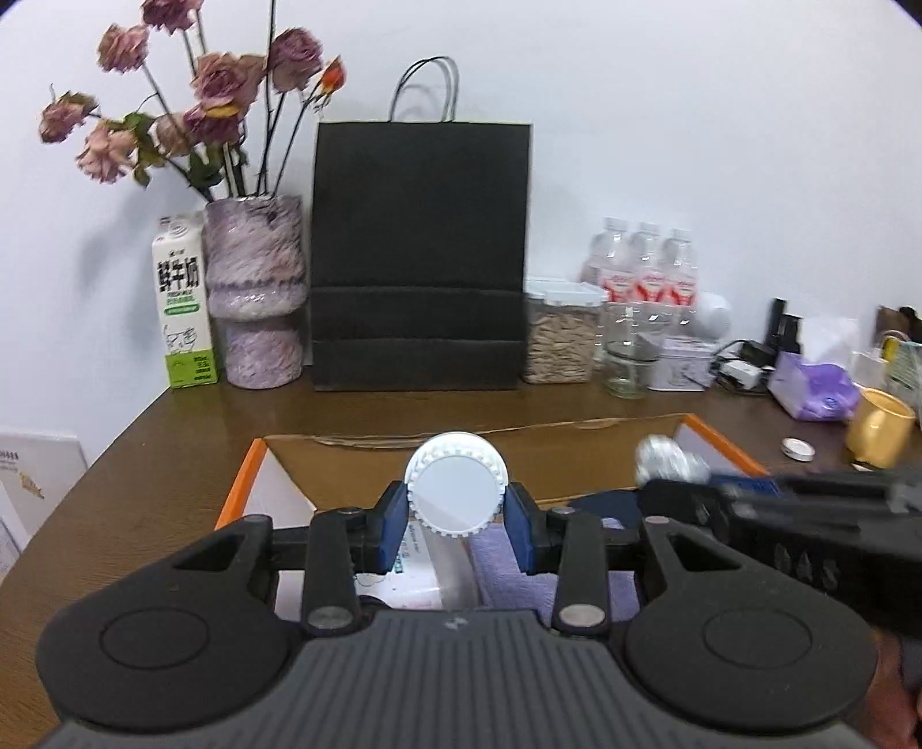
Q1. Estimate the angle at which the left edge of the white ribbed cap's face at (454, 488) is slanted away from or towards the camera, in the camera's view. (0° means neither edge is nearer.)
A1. 1 degree towards the camera

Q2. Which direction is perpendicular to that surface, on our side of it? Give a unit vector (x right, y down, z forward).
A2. (0.04, -0.04, -1.00)

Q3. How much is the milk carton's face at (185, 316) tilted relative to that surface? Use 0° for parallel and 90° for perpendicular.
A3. 29 degrees

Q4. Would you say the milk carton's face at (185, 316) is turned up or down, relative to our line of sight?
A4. Down

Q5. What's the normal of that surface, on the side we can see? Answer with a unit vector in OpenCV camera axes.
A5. (0.37, 0.32, -0.87)

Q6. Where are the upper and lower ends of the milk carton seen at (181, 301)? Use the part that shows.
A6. (174, 215) and (195, 387)

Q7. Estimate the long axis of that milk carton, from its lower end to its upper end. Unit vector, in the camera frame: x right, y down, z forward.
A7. (0.00, -0.94, -0.34)

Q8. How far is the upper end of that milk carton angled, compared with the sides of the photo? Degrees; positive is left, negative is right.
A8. 7

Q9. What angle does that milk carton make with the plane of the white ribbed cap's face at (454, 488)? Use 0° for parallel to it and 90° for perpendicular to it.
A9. 22 degrees

